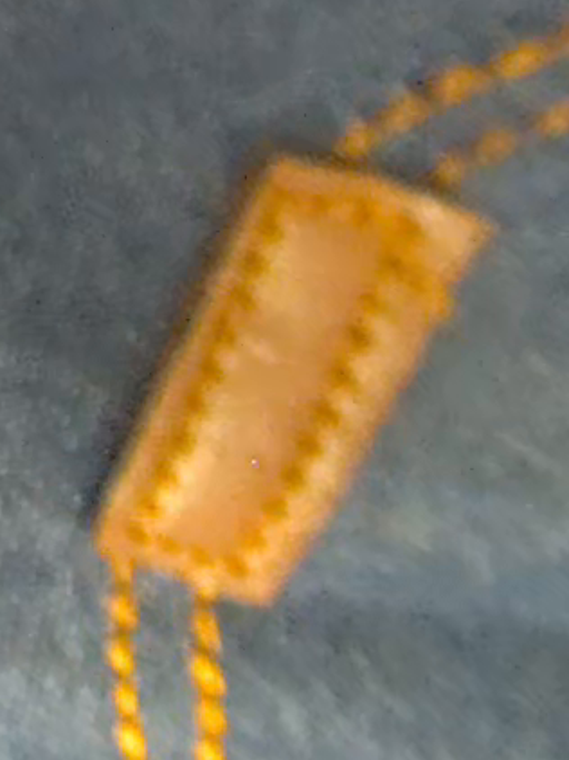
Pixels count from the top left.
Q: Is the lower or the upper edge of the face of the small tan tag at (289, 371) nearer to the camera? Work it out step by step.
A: Normal (right, down, forward): [0.24, 0.67, -0.70]
Result: Upper.
